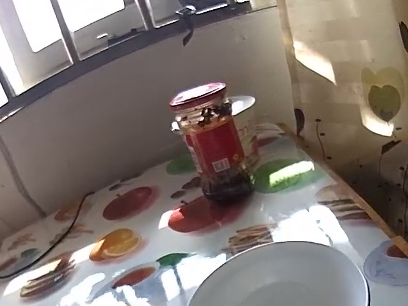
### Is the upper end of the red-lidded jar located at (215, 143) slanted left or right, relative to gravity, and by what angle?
2 degrees left.

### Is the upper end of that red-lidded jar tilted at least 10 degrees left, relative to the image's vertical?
Yes.

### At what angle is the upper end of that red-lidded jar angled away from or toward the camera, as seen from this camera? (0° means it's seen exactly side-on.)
18 degrees toward the camera.

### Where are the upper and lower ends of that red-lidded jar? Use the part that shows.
(193, 87) and (237, 200)

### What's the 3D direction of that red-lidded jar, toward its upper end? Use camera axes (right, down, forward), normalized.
[-0.37, -0.88, -0.31]

